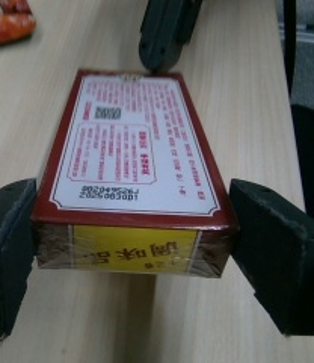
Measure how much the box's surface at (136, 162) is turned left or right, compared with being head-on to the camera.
8 degrees right
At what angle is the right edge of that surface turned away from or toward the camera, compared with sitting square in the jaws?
1 degree away
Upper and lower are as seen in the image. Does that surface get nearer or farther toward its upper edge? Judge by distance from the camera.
farther
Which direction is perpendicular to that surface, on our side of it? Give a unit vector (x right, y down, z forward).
x=0.13, y=-0.76, z=-0.64
